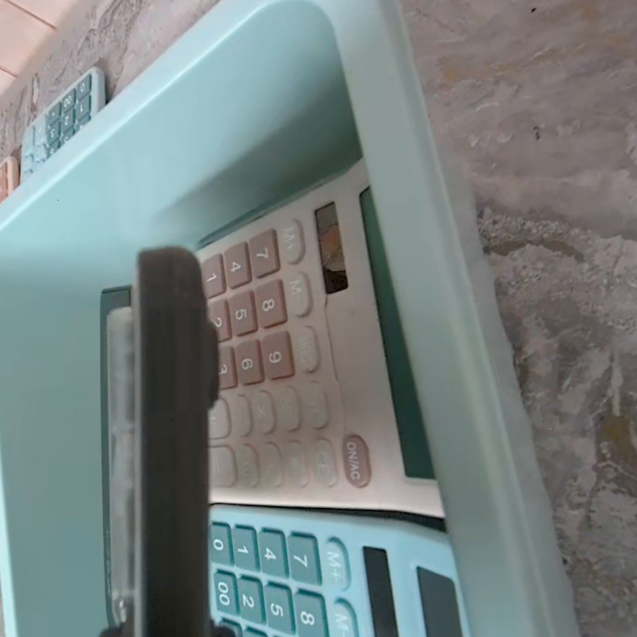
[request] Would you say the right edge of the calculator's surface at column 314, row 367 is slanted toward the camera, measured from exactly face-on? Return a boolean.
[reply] true
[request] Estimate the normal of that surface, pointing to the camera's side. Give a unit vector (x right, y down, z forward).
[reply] [-0.60, -0.02, -0.80]
